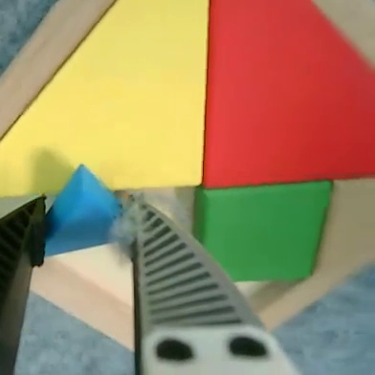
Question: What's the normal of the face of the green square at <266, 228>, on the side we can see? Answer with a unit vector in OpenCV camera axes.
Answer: x=0.22, y=0.53, z=-0.82

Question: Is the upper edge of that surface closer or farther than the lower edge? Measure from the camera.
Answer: closer

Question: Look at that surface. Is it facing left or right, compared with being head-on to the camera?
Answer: right

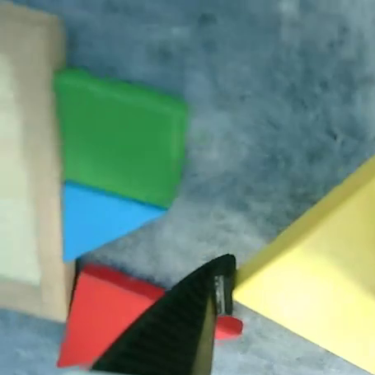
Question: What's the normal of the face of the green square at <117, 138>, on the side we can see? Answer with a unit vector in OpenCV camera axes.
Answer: x=-0.27, y=0.54, z=-0.80

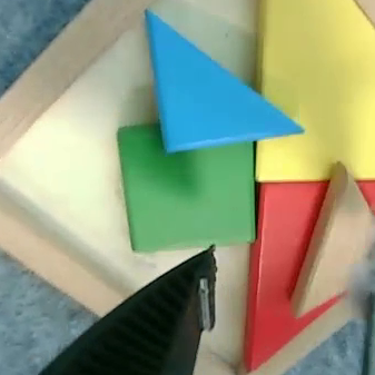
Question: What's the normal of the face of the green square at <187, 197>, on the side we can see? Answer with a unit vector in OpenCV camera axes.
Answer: x=0.08, y=0.36, z=-0.93

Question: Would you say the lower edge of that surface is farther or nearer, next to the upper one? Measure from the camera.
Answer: farther

